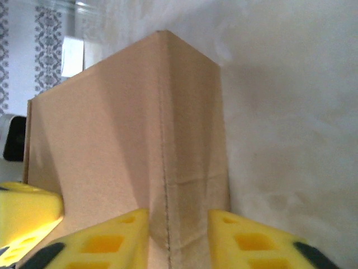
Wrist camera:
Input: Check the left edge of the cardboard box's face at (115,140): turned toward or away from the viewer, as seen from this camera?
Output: Away
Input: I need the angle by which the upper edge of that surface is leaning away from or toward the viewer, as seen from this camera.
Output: 2 degrees away
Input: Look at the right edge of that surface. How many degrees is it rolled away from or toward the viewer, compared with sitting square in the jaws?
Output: 38 degrees toward
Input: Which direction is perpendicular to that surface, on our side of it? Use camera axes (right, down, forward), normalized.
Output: (-0.61, -0.05, -0.79)
